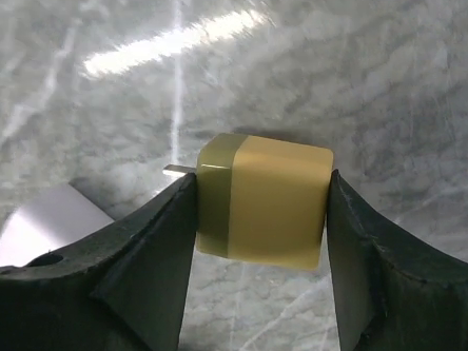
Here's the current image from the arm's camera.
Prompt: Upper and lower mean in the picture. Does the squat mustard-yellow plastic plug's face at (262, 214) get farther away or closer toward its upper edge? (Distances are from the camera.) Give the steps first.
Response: Normal (right, down, forward): x=-0.20, y=0.37, z=-0.91
Result: closer

